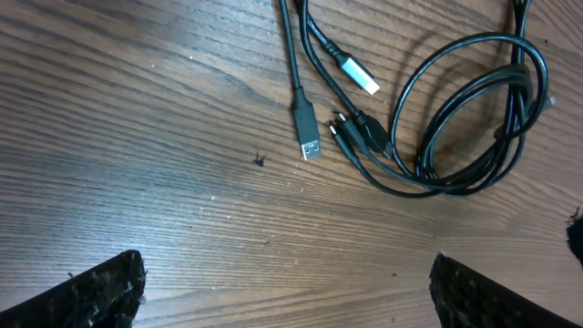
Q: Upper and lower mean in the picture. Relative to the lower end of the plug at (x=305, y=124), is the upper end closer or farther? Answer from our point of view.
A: closer
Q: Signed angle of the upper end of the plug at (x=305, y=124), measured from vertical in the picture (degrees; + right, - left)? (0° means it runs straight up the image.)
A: -12
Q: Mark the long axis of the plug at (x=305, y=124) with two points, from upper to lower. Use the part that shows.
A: (x=298, y=88) and (x=313, y=159)
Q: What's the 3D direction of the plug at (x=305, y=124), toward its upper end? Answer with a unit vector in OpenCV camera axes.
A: x=-0.22, y=-0.86, z=-0.46
